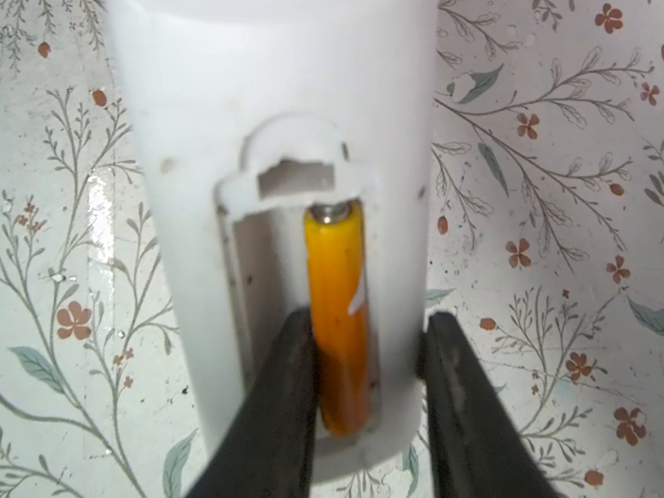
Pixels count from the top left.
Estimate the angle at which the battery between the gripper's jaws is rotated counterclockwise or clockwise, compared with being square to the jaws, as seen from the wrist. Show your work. Ends: upper (330, 202); lower (348, 436)
Axis, lower to upper (right, down, forward): x=-0.08, y=-0.80, z=-0.59
Fingers: x=0.06, y=-0.72, z=0.69
Result: counterclockwise by 3°
